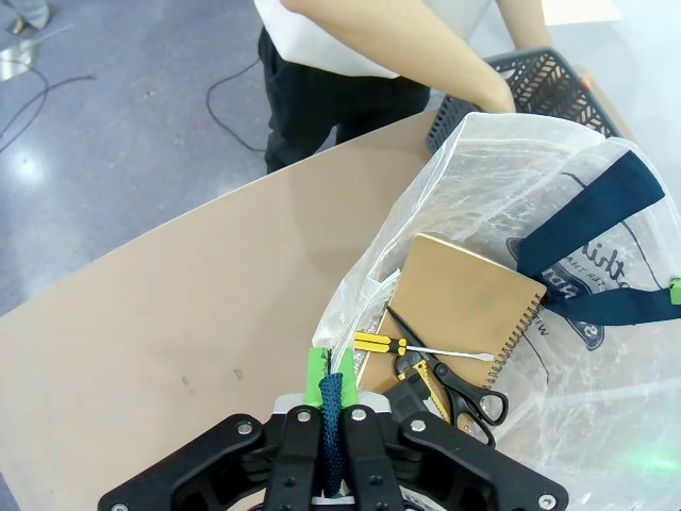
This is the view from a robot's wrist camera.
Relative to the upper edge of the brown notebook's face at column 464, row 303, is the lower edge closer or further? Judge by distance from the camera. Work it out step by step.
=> Normal (right, down, forward): x=-0.17, y=0.30, z=-0.94
Result: Further.
